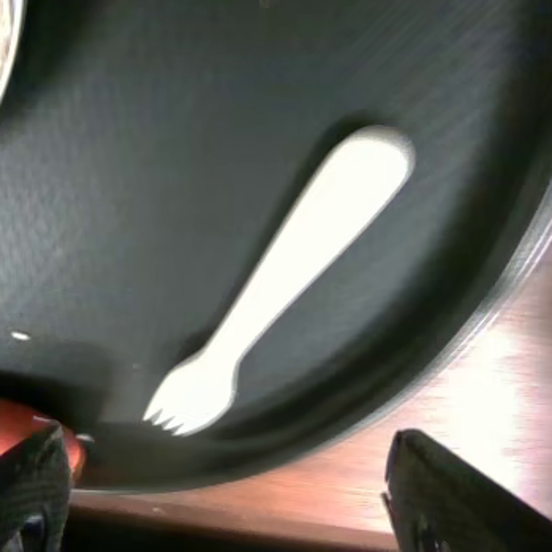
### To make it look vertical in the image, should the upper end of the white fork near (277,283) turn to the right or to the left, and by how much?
turn it left by 38 degrees

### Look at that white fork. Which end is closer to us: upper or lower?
upper

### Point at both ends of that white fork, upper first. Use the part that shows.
(394,131) and (162,433)

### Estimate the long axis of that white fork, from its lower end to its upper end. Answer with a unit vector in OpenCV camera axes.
x=0.54, y=-0.71, z=-0.46

